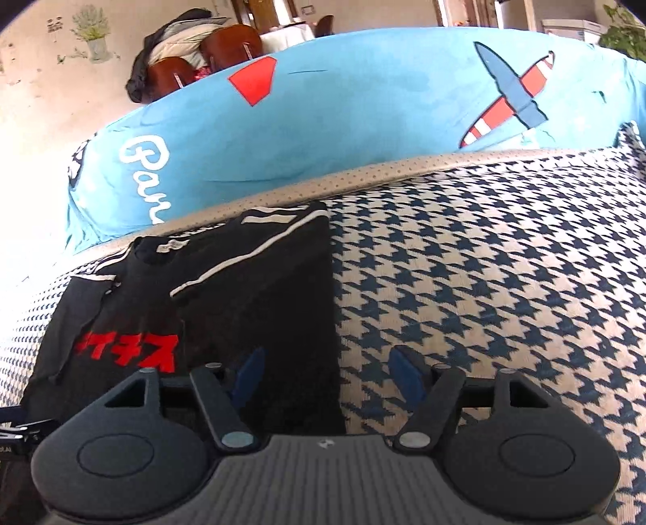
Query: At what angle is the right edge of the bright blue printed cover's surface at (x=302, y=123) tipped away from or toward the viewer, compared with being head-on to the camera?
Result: 9 degrees toward
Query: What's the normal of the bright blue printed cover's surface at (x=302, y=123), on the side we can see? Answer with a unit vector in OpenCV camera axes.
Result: [-0.09, 0.35, -0.93]
